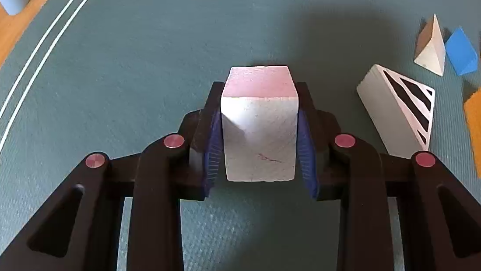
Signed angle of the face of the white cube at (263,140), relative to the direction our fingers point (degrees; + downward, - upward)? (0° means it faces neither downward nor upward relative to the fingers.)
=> -7
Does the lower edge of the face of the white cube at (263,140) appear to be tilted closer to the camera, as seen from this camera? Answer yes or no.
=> No.
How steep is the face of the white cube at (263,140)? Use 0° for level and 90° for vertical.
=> 51 deg.
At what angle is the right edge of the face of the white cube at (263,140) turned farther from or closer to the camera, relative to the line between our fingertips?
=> Closer to the camera by 1 deg.
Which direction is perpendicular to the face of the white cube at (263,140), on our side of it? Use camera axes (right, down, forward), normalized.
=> [-0.08, 0.55, -0.83]
